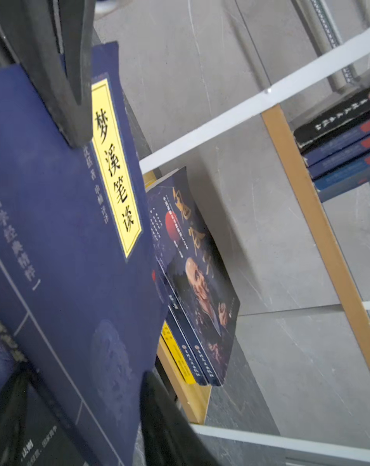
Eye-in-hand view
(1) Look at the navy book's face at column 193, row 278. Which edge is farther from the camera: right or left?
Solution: Right.
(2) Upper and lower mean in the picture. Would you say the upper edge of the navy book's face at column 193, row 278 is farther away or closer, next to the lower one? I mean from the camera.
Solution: Farther away.
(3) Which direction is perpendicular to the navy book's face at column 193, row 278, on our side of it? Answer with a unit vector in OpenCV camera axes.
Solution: (0.87, -0.28, -0.41)
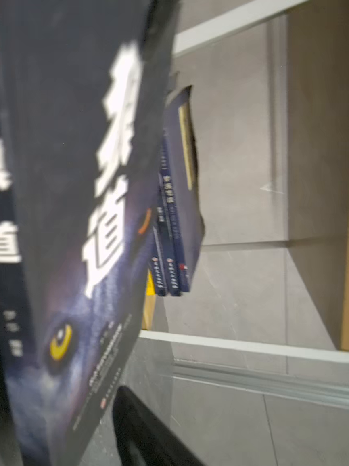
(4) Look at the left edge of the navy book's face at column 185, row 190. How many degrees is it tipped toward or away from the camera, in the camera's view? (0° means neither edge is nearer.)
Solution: Toward by 79°.
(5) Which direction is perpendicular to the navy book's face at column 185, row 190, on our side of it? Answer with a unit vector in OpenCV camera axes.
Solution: (0.97, -0.05, -0.22)
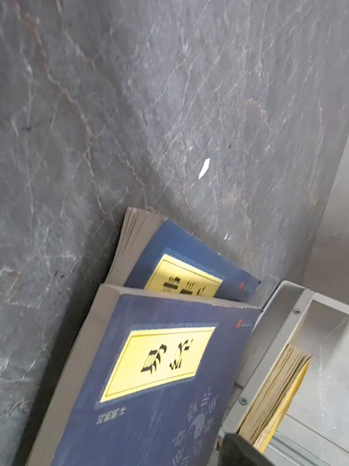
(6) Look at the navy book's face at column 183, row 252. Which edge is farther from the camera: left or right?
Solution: Right.
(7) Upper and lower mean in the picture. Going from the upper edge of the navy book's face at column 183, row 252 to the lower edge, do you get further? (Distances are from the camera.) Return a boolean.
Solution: True
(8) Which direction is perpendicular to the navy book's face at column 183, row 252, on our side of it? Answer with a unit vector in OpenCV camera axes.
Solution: (0.80, 0.40, -0.45)
